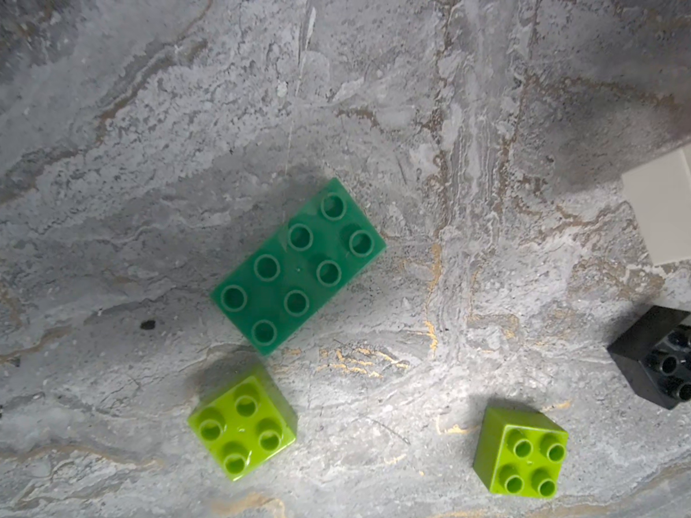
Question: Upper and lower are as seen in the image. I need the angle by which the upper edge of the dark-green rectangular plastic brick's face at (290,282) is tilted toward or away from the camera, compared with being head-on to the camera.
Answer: Toward the camera by 4°.

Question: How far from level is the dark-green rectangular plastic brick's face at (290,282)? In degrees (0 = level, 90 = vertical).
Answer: 0°.

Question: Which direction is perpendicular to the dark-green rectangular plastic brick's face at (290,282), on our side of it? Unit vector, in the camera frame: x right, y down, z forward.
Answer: x=0.08, y=0.02, z=-1.00

